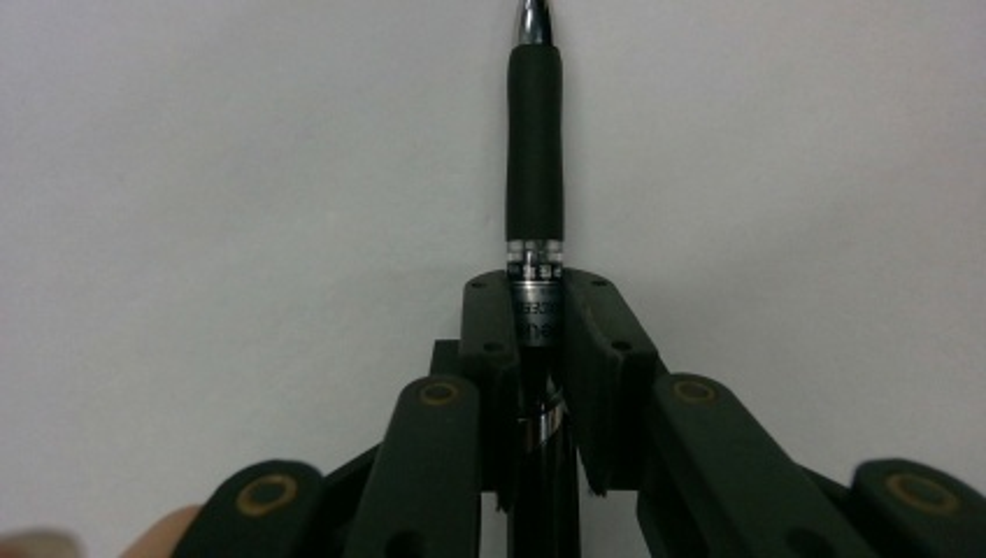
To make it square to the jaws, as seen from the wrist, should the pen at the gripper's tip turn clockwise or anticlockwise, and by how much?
turn it 3 degrees clockwise
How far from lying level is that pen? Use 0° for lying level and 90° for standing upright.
1 degree
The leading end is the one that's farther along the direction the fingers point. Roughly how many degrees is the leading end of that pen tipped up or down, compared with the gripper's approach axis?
74 degrees up
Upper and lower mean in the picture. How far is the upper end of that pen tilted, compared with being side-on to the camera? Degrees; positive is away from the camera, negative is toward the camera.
-2
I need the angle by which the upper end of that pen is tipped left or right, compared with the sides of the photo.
2 degrees left
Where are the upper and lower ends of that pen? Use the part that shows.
[528, 0] and [551, 557]
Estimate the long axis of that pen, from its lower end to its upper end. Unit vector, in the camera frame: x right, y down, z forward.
(-0.04, -1.00, -0.02)
